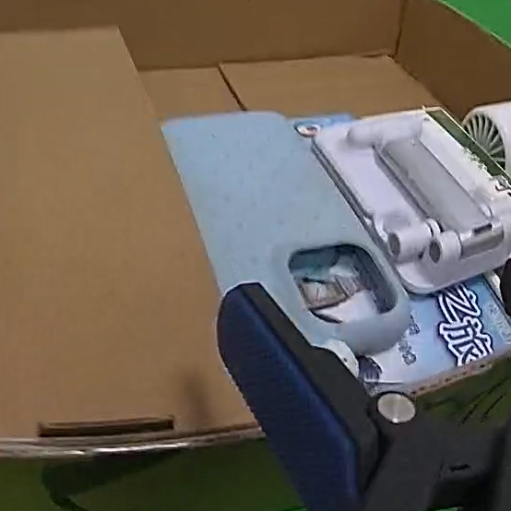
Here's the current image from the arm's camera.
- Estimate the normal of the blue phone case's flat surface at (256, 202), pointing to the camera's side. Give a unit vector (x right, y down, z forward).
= (0.17, -0.73, -0.67)
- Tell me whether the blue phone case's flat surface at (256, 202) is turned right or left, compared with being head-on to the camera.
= right
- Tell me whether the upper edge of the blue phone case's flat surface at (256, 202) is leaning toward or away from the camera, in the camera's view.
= away
